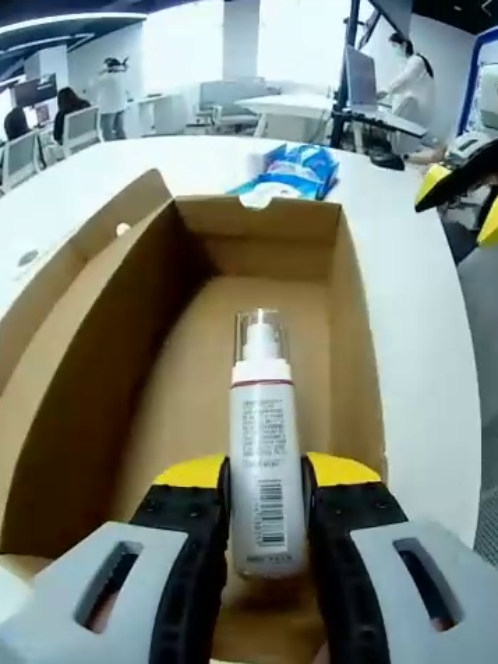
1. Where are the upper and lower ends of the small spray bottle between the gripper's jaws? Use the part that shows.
x=262, y=308 and x=266, y=577
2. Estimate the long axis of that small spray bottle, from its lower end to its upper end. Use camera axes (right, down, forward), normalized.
[0.02, -0.80, 0.60]
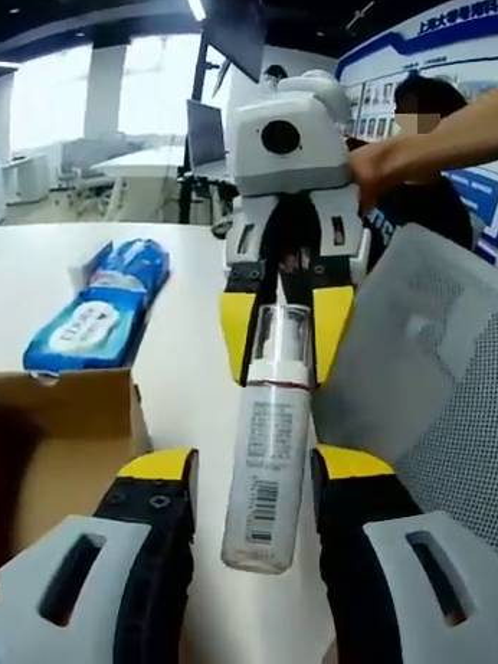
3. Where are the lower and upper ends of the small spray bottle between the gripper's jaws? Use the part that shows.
x=252, y=571 and x=284, y=304
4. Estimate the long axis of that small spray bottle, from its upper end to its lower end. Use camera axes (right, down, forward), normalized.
[-0.14, 0.88, -0.45]
